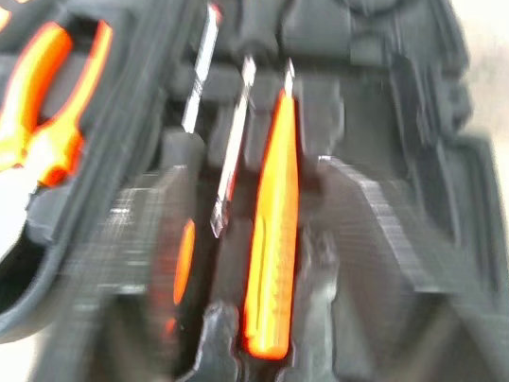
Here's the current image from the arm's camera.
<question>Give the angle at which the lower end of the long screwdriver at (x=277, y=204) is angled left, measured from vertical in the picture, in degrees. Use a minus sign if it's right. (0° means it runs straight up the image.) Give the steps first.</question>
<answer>Ends: lower (x=264, y=358); upper (x=288, y=60)
Result: 5</answer>
